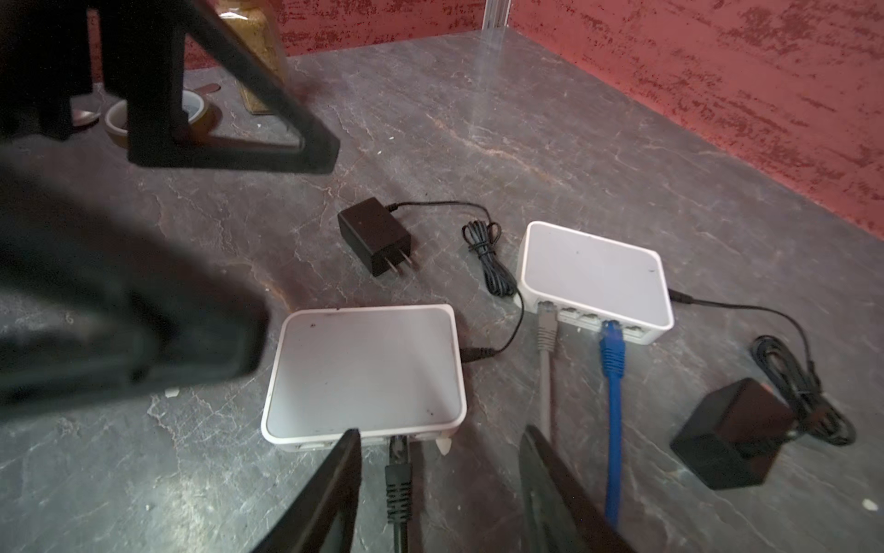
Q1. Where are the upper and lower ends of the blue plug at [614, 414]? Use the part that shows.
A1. [613, 320] and [615, 527]

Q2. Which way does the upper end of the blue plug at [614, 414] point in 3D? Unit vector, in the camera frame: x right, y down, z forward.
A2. x=0.31, y=-0.76, z=0.57

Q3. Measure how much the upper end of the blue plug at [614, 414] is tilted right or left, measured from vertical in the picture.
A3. Left by 1 degree.

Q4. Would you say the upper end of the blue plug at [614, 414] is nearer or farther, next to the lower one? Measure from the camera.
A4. Farther.

